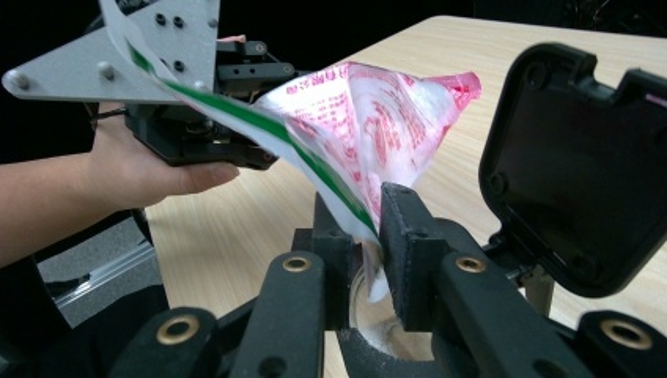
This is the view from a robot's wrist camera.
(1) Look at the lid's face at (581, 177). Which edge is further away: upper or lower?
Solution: lower
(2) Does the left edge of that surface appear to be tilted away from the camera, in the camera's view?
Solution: yes
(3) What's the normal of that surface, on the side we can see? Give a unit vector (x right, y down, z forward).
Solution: x=-0.97, y=0.16, z=-0.16
